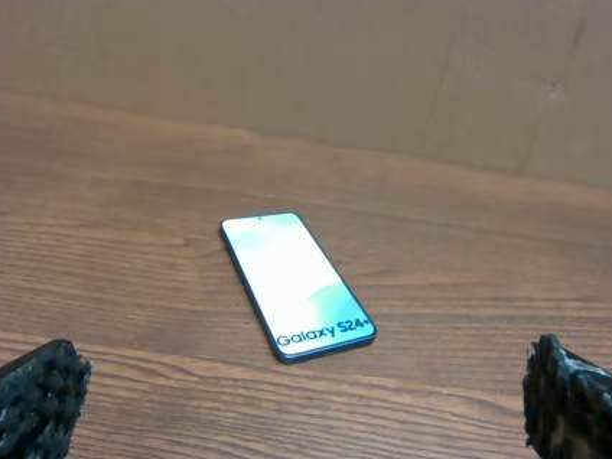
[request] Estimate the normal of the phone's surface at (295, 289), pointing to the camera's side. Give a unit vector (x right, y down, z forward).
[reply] (0.14, -0.81, -0.57)
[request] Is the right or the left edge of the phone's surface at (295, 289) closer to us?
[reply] left
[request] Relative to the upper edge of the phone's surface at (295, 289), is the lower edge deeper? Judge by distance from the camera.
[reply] no
